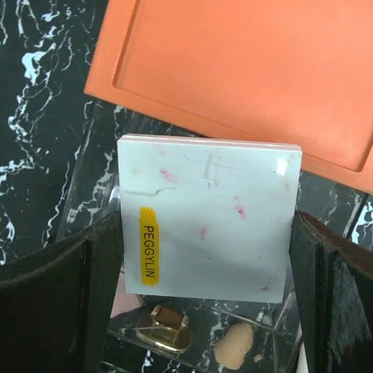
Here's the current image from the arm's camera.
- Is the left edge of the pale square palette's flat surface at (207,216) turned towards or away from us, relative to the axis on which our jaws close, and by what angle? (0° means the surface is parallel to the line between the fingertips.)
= 2 deg away
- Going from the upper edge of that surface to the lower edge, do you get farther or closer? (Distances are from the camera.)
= farther
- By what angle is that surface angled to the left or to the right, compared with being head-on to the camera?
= 4 deg left
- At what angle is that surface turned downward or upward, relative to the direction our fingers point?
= 34 deg up
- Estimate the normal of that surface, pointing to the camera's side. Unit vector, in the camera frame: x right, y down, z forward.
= (-0.13, 0.30, -0.94)
